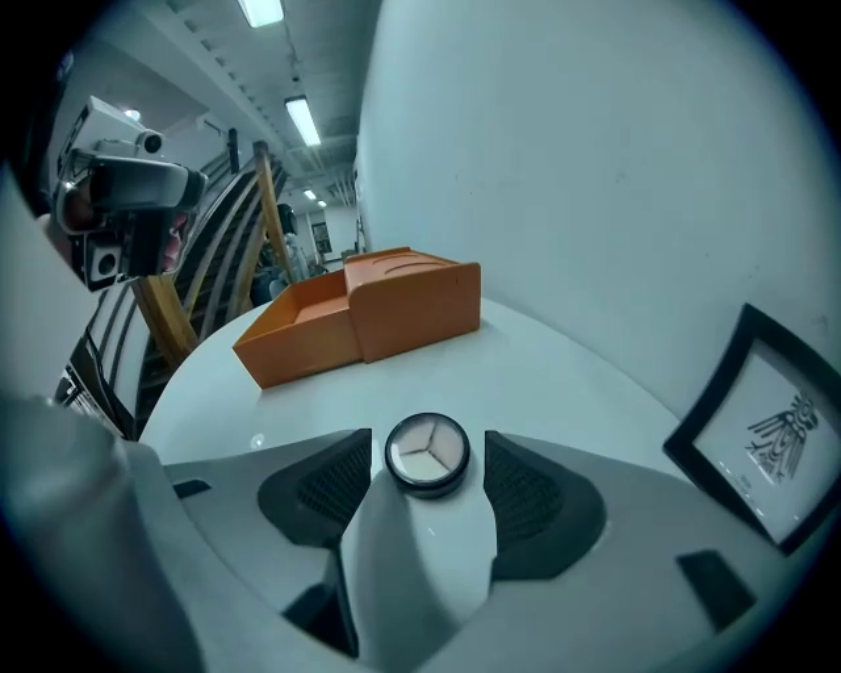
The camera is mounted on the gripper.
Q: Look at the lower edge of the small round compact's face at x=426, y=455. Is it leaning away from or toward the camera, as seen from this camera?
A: toward
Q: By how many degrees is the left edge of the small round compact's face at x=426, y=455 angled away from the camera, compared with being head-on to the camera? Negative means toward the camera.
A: 4
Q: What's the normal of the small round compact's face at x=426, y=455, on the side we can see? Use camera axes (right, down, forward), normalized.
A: (-0.09, -0.84, -0.54)
